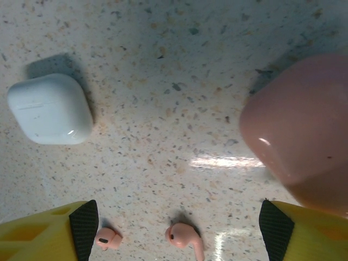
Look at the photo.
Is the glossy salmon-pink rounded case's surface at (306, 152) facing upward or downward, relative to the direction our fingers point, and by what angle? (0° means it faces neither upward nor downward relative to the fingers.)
1 degree down.
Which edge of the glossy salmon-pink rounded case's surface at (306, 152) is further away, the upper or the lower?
Lower.
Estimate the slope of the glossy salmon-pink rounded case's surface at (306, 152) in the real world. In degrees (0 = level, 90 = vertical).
6 degrees.
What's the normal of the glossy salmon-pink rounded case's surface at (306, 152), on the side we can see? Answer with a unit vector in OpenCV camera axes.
x=-0.50, y=0.40, z=-0.77
